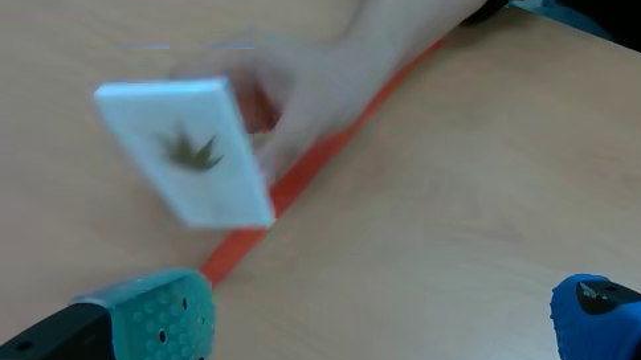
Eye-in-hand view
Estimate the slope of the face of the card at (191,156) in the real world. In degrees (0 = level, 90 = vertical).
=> 86°
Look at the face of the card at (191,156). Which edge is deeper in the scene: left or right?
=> The left edge
